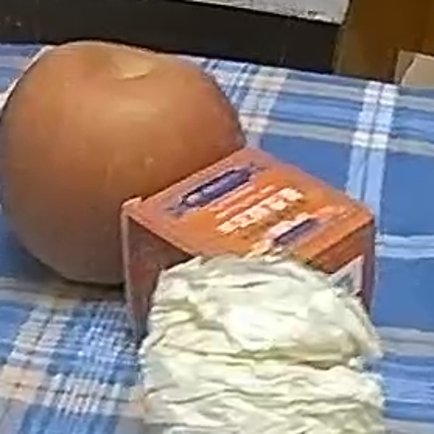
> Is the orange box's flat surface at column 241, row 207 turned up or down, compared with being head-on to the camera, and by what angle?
up by 57°
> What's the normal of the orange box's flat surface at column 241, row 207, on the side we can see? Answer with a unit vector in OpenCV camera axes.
(-0.01, -0.84, -0.55)
